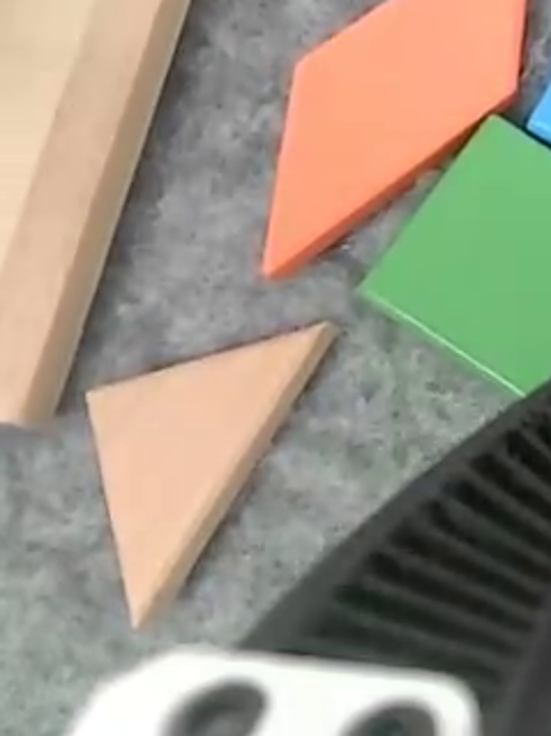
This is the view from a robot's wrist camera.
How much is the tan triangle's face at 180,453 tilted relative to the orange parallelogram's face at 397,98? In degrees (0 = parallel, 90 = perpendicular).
2 degrees
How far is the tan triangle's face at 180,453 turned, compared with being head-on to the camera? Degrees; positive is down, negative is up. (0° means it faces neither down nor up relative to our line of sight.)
-1
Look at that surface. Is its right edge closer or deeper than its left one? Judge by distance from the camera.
Closer
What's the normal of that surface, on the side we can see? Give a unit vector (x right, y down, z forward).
(-0.28, -0.08, -0.96)
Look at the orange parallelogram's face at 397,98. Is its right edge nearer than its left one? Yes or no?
Yes
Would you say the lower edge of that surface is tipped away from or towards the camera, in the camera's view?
Towards
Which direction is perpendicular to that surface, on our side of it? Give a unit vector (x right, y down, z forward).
(-0.27, -0.12, -0.96)
